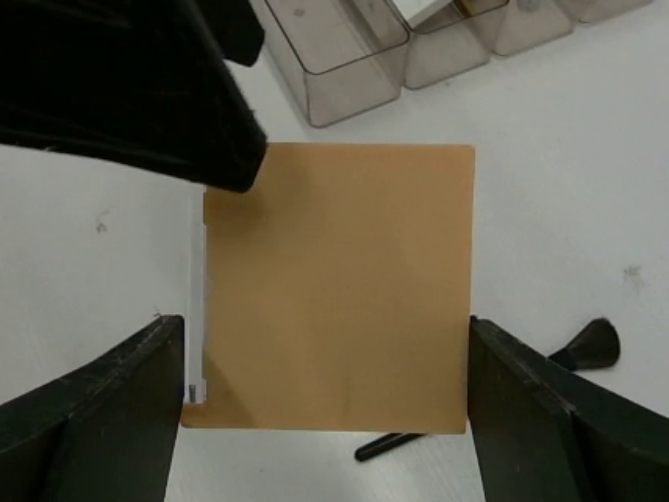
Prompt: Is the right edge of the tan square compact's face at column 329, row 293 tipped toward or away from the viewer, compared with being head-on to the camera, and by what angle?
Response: 4° toward.

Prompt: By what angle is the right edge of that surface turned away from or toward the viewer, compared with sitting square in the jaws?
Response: 4° toward.

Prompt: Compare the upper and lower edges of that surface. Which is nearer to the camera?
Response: Upper.

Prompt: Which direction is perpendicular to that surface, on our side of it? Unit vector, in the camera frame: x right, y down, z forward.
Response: x=-0.06, y=0.08, z=-0.99

